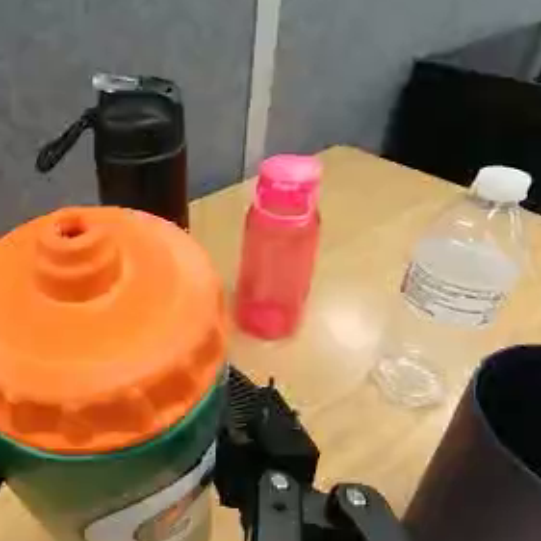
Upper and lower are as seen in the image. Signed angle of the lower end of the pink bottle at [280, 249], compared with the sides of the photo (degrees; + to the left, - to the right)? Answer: 8
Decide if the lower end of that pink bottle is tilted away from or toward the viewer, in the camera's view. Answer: away
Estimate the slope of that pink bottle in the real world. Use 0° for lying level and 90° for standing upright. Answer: 87 deg
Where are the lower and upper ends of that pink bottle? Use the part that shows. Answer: [267, 339] and [293, 155]
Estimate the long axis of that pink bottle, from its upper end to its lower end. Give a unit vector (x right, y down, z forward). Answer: x=-0.10, y=0.83, z=0.55
